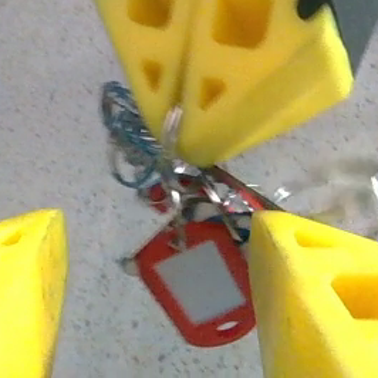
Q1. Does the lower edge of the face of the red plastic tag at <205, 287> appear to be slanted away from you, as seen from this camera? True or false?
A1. true

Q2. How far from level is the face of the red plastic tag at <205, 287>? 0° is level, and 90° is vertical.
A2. 60 degrees

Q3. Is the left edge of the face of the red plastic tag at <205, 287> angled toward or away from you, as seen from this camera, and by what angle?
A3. 13 degrees away from me

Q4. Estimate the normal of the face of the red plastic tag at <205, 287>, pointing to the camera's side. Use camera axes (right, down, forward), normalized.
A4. (-0.18, 0.58, -0.80)

